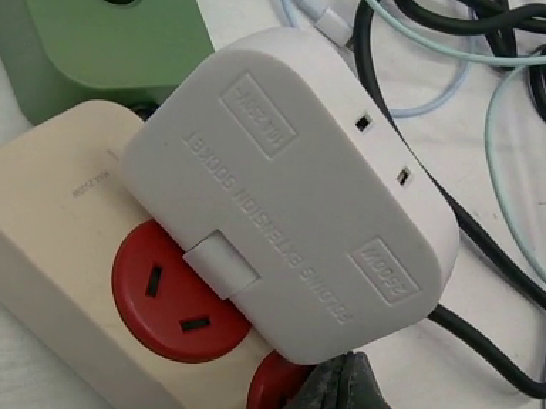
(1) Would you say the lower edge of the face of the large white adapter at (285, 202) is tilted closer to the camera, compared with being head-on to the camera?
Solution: No.
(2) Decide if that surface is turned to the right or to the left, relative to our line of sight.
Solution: To the left.
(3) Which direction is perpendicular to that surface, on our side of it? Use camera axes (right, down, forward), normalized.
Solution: (-0.36, 0.38, -0.85)
